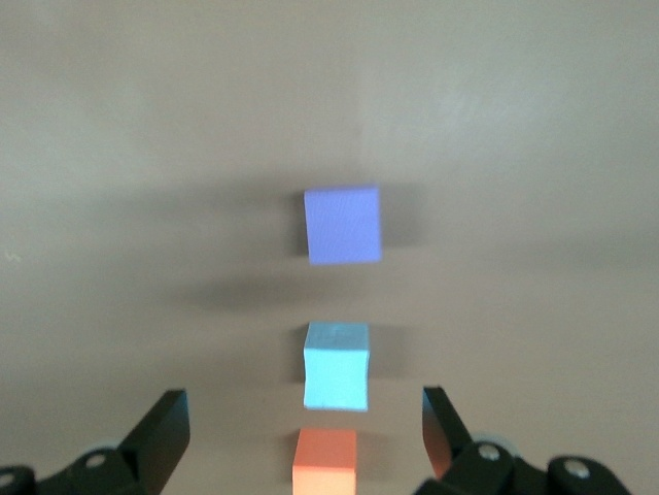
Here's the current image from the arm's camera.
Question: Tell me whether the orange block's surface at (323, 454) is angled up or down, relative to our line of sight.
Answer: Up.

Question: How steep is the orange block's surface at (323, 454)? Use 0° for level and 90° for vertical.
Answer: 90 deg.

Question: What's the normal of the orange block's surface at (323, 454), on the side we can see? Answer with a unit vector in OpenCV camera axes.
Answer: [0.02, -0.97, -0.24]

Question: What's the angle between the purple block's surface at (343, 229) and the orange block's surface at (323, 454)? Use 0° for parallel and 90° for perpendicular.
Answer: 89 deg.

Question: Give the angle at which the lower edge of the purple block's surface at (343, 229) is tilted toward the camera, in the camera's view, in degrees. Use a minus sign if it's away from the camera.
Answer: -10

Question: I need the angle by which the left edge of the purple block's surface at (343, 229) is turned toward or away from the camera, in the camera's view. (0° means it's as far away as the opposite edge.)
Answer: Away by 2 deg.

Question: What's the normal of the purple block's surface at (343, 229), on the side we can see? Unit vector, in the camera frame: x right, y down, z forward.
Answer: [-0.06, 0.22, -0.97]

